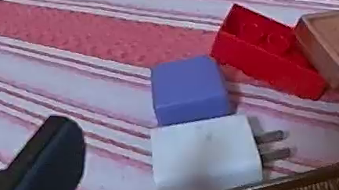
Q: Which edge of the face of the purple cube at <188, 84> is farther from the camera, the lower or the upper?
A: Upper.
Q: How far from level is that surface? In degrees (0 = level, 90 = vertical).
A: 4 deg.
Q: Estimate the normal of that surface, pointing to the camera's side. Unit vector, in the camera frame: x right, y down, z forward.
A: x=-0.24, y=-0.73, z=-0.64
